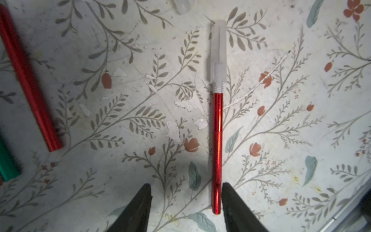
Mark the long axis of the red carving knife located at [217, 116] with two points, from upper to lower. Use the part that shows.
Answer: [219, 20] and [216, 214]
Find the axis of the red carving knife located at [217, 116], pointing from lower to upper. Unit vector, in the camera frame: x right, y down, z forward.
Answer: x=-0.01, y=-0.99, z=-0.10
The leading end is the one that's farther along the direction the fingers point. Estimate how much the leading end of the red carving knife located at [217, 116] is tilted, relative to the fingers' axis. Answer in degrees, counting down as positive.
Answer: -69
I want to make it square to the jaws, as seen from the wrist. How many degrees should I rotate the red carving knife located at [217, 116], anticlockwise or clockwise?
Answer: 0 degrees.
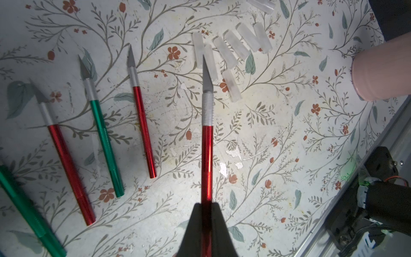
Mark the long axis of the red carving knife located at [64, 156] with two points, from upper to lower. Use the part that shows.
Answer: [34, 80] and [92, 223]
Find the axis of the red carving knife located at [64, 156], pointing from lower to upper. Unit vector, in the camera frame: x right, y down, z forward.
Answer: x=-0.33, y=-0.94, z=-0.07
